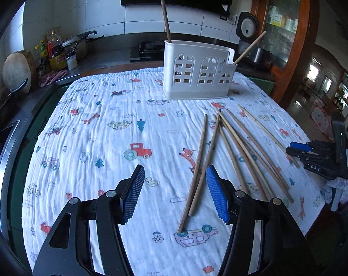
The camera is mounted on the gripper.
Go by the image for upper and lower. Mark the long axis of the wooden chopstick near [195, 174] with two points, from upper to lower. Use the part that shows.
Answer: [206, 114] and [180, 232]
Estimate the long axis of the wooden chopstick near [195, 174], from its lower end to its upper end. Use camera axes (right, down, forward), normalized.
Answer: (0.27, -0.72, 0.64)
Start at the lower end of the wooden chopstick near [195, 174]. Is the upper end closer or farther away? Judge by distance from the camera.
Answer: Farther away.
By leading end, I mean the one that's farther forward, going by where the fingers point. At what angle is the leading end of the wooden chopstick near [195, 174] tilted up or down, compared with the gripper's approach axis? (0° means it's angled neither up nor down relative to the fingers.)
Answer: Up by 32 degrees.
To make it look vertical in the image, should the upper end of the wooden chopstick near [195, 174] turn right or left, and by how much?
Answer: Turn it left by 13 degrees.
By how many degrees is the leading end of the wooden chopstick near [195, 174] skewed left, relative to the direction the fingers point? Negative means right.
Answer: -18
